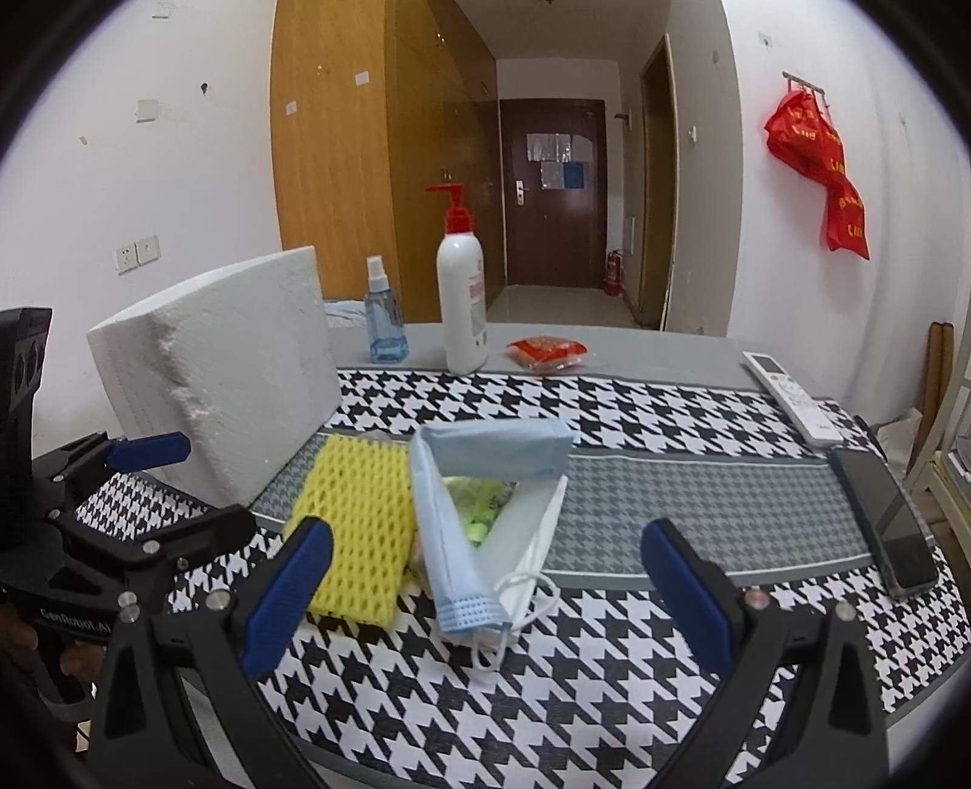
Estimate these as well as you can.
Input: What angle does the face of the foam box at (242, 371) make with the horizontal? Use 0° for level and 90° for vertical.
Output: 89 degrees
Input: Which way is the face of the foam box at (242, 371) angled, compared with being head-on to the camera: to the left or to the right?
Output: To the right
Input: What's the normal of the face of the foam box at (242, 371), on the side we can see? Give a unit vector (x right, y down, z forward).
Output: (0.98, 0.06, -0.20)
